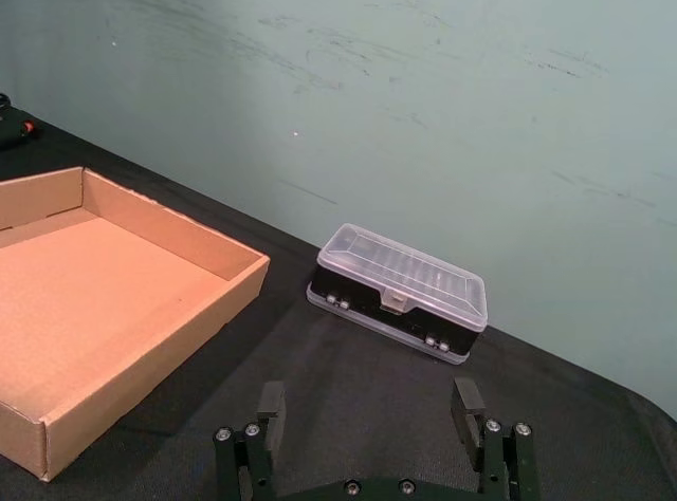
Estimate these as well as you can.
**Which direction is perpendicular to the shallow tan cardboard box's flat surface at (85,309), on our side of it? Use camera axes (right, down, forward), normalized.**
x=0.31, y=-0.84, z=-0.44

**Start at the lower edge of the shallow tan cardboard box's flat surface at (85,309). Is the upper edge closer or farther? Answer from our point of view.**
Farther

